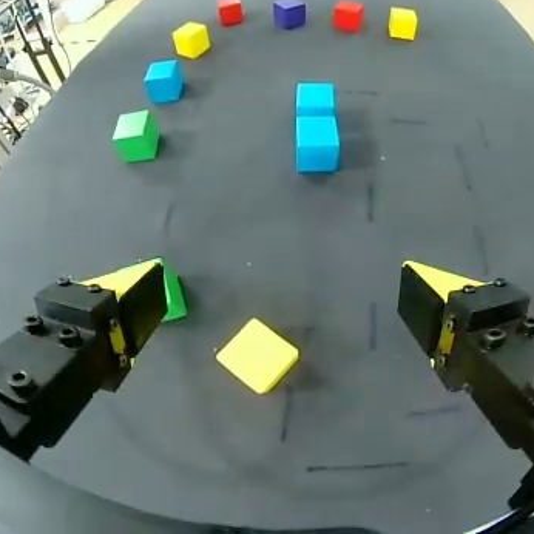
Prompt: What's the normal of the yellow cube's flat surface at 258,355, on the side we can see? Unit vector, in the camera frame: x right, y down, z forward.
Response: x=-0.11, y=-0.36, z=-0.93

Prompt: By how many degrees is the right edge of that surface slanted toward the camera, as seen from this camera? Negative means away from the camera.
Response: 8

